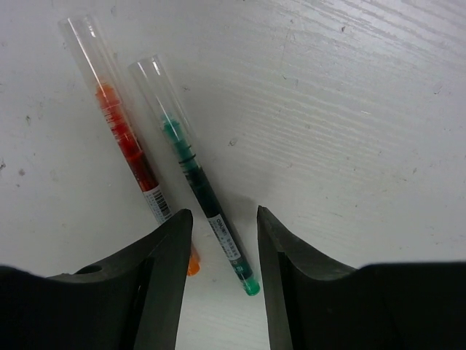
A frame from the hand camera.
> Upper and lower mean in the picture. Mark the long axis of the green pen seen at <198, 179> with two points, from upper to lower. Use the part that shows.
<141, 60> and <254, 295>
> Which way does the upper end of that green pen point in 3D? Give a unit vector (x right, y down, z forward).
[-0.39, -0.88, -0.29]
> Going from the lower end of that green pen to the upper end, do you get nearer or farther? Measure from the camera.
nearer
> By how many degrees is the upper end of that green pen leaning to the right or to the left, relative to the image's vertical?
26 deg to the left
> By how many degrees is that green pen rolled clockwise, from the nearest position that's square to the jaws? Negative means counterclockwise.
-25
